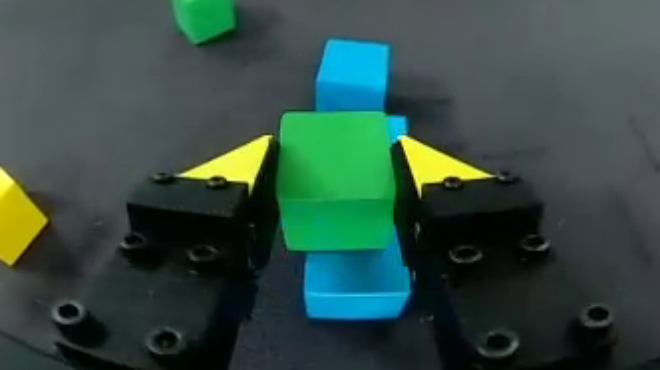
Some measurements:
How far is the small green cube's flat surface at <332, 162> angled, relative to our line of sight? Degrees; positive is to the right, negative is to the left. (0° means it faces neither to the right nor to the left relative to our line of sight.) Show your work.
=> Normal (right, down, forward): x=-0.02, y=-0.54, z=-0.84
Result: -1
